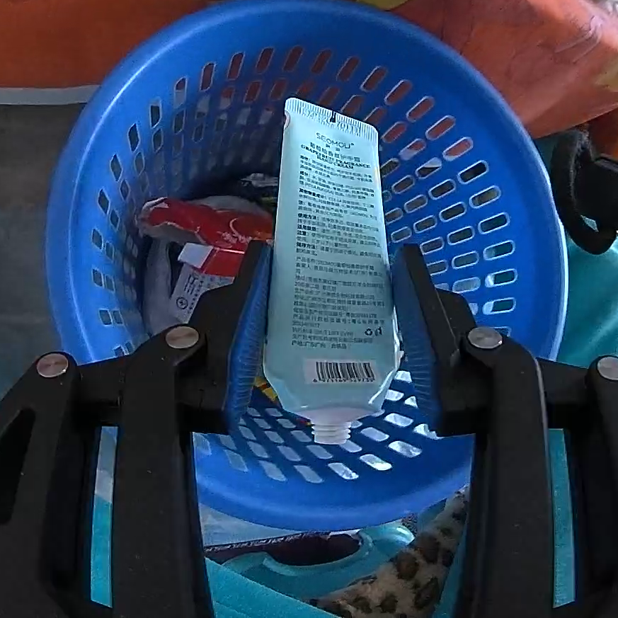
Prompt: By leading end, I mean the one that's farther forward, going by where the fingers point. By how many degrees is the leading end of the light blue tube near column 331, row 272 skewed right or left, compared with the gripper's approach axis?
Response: 0°

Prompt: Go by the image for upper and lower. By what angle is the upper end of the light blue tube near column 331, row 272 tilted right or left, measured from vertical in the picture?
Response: 0°

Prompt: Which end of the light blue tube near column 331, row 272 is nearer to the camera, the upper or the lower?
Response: lower

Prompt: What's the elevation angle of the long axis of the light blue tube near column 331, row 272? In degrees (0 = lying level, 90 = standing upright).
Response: 20°

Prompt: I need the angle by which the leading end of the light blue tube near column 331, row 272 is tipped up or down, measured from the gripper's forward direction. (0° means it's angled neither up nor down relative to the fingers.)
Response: up by 33°

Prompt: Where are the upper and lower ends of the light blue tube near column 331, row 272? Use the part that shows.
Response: column 331, row 98 and column 332, row 444

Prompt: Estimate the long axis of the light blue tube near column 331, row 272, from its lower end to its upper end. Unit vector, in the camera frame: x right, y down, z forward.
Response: (0.02, -0.94, 0.34)

